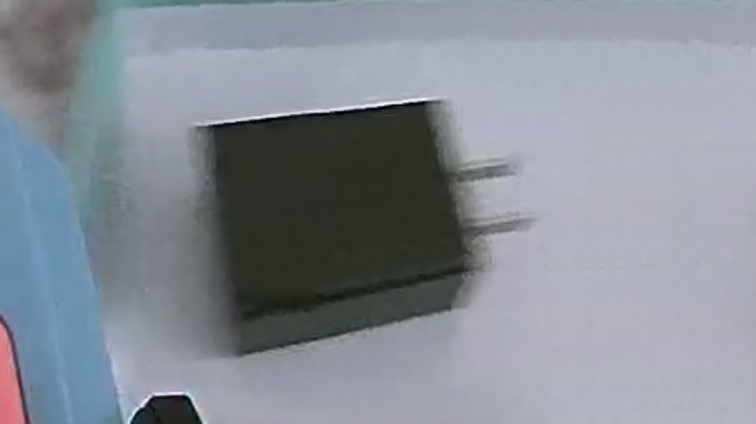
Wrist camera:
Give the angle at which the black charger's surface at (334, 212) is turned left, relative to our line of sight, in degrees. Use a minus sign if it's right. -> -7
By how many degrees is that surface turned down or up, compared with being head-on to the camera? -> 24° up.
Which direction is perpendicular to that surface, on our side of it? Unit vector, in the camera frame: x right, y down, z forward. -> x=0.15, y=-0.40, z=-0.90
